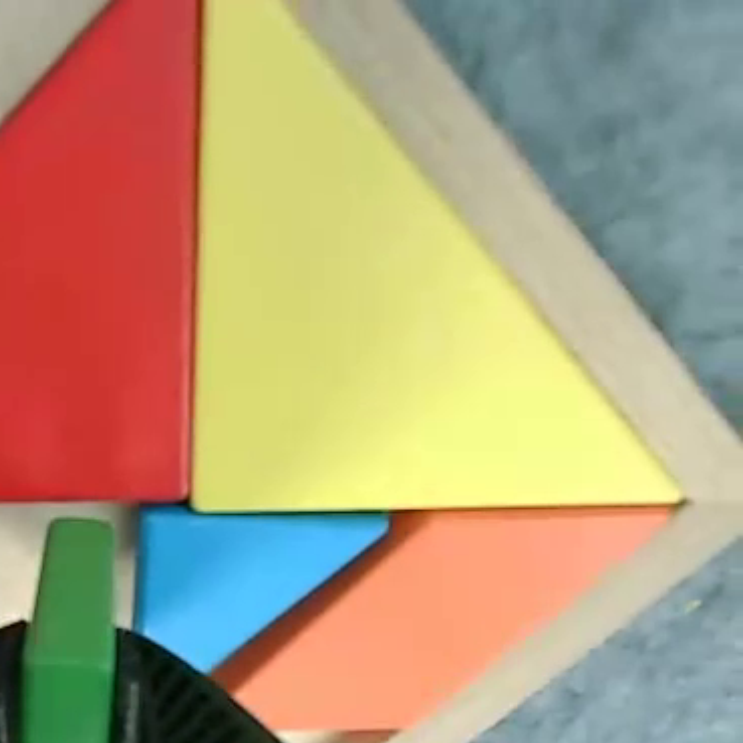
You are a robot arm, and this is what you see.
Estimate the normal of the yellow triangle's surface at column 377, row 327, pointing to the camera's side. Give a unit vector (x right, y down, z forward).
(0.30, 0.21, -0.93)
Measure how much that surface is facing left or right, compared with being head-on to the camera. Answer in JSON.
{"direction": "right", "degrees": 18}
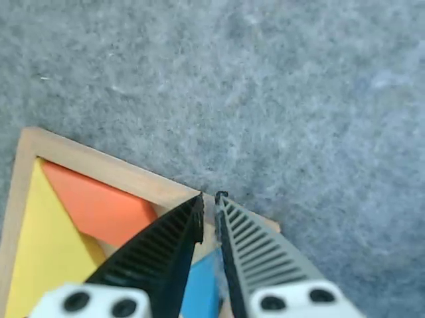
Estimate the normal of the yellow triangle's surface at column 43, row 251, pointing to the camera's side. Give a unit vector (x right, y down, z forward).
(-0.20, 0.19, -0.96)
